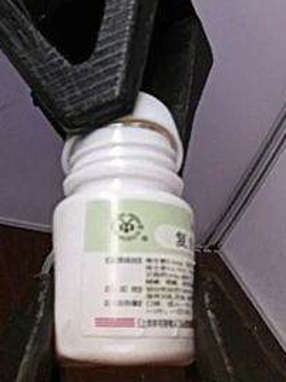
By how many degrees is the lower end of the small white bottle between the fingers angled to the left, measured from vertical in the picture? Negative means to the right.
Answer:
-1
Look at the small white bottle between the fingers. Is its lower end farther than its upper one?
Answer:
no
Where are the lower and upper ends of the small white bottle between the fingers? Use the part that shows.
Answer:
[127, 367] and [123, 93]
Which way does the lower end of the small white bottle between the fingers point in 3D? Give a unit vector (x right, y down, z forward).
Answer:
x=0.04, y=0.91, z=-0.42
